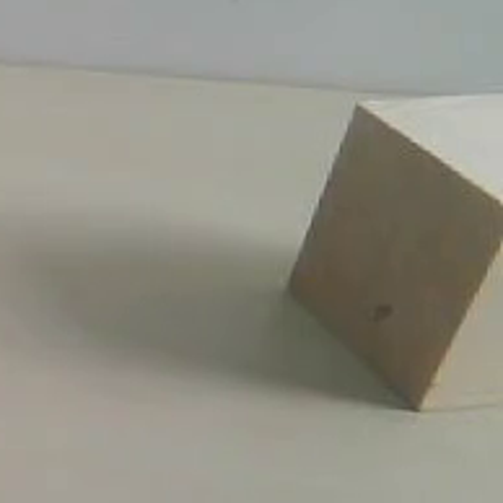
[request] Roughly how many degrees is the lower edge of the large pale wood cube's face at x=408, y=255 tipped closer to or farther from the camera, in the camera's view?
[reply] farther by 5 degrees
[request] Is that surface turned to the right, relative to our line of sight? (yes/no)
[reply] no
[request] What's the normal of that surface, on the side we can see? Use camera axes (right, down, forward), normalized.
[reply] (-0.80, 0.06, -0.59)
